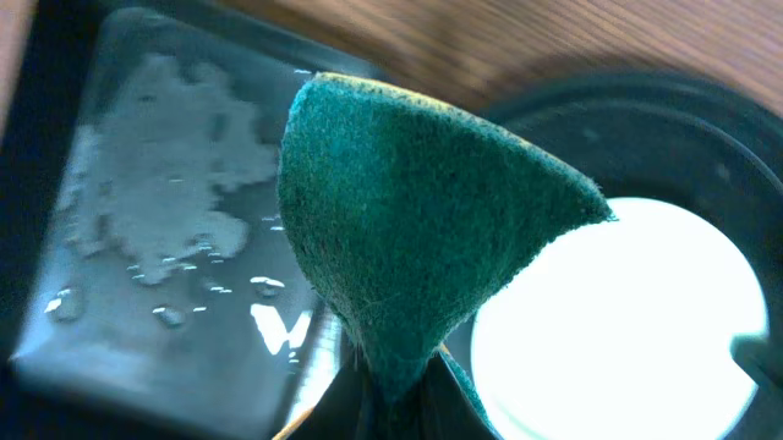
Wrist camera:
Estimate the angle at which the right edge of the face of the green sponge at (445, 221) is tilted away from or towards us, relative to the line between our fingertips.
1 degree away from us
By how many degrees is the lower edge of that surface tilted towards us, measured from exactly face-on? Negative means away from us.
-7
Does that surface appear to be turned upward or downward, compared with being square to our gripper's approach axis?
upward
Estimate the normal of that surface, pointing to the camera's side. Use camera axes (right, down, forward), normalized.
x=0.02, y=0.11, z=-0.99
